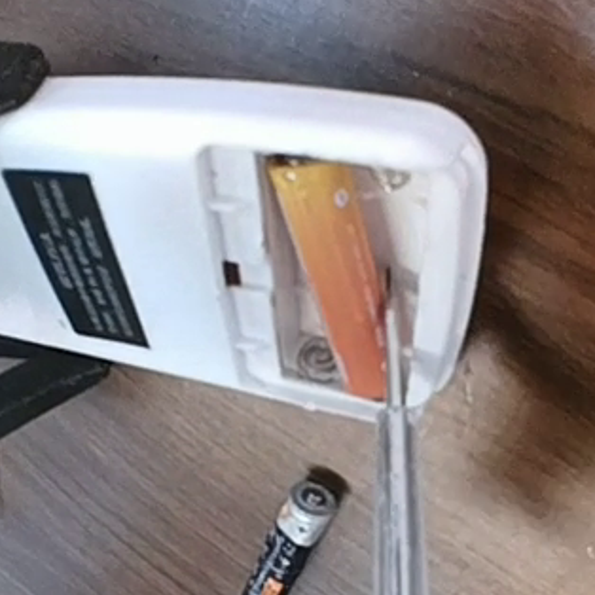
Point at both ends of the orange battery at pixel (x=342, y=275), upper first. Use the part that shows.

(x=308, y=151) and (x=376, y=400)

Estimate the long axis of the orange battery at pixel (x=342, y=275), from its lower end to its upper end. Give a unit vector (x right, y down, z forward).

(-0.26, -0.77, -0.58)

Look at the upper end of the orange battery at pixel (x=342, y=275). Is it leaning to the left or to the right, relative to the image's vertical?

Left

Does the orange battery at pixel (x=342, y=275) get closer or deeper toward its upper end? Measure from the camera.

Closer

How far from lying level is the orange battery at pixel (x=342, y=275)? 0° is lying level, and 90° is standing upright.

27 deg

